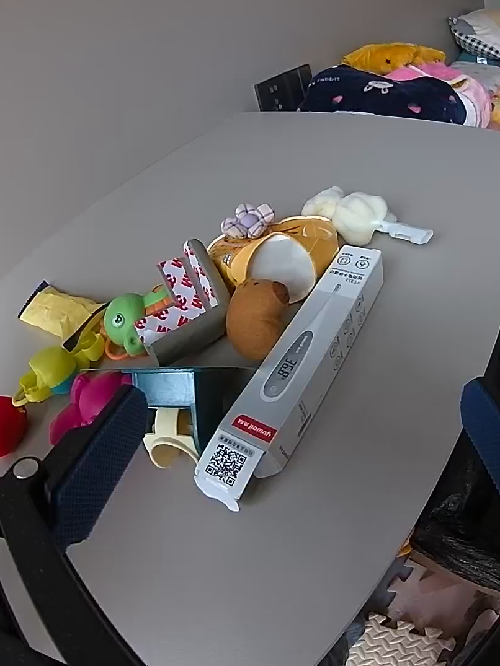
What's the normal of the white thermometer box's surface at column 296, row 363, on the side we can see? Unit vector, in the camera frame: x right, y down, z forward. [-0.19, -0.61, -0.77]
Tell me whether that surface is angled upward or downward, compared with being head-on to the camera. up
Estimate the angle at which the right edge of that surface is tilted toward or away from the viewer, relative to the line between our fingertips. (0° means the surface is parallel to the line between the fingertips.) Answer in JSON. {"direction": "toward", "degrees": 5}
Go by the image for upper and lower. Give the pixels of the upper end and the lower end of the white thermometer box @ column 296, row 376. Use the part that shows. column 374, row 248 and column 215, row 500
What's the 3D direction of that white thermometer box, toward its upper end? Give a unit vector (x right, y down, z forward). [0.55, -0.72, 0.43]
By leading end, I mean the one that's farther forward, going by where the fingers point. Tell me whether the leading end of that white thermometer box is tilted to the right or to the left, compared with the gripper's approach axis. right
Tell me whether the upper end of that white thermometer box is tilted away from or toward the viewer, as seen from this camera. away
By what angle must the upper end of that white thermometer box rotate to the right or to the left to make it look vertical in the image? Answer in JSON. {"turn": "left", "degrees": 32}
